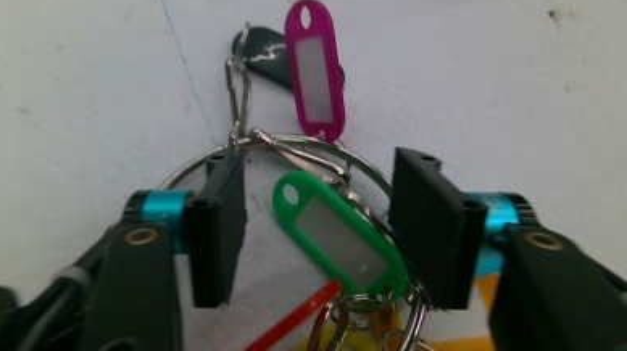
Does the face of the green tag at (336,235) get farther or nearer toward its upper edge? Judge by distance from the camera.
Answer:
Nearer
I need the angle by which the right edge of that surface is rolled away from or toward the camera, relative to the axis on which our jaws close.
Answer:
35 degrees toward the camera
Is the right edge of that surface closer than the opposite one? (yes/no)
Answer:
Yes
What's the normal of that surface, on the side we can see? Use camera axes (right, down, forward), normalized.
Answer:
[-0.51, 0.24, -0.82]
